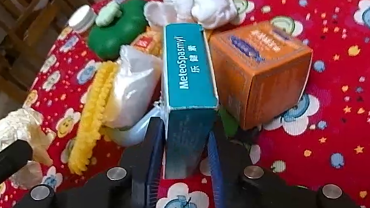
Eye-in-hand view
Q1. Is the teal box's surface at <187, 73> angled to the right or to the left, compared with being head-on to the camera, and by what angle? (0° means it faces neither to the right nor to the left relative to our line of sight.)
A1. 2° right.

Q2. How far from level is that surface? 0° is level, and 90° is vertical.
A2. 27°.

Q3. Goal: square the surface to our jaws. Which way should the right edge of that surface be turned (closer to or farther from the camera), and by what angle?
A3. Turn it 1° closer to the camera.

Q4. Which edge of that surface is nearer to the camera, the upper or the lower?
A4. Lower.

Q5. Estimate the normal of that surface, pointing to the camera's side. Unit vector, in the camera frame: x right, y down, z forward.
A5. [0.02, -0.54, -0.84]

